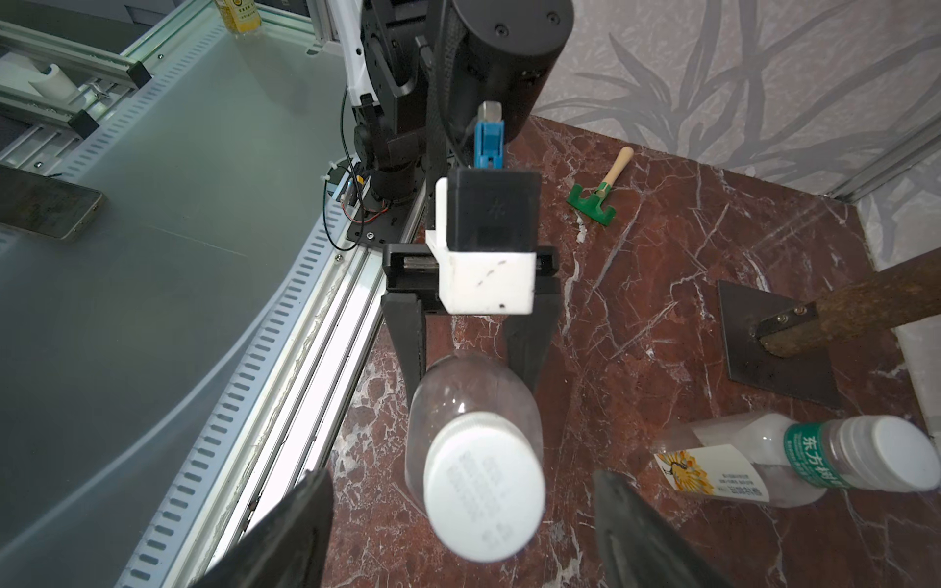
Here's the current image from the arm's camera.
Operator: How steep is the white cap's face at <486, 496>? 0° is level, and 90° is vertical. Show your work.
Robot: Normal (right, down, forward): x=0.04, y=-0.05, z=-1.00
Up: x=0.11, y=-0.44, z=-0.89
Result: 24 deg
